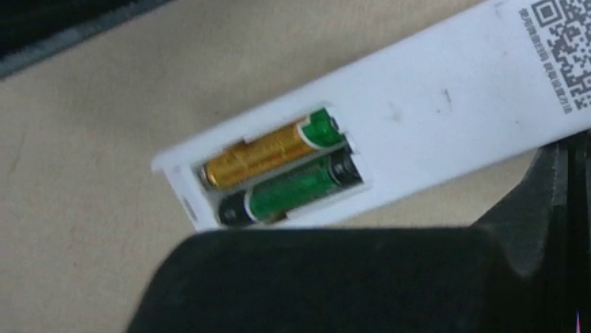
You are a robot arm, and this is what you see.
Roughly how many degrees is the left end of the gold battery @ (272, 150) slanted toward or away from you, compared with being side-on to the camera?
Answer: 45° away
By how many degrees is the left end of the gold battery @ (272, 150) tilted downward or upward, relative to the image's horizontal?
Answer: 22° down
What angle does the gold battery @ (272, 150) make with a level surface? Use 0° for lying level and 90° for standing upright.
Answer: 1°
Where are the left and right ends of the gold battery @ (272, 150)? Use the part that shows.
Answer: (202, 179) and (336, 124)
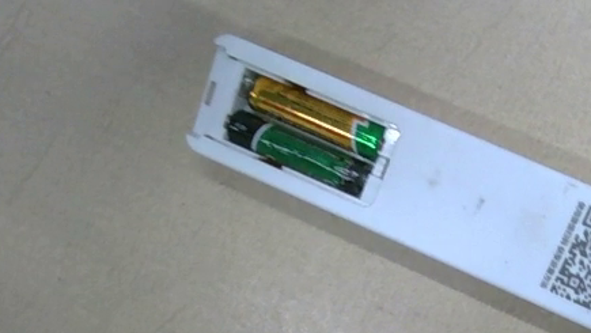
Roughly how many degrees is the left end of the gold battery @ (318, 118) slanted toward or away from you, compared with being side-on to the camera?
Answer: 28° away
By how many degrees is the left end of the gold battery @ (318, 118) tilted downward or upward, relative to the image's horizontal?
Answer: 24° up
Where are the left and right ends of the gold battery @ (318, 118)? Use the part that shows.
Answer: (251, 87) and (381, 146)
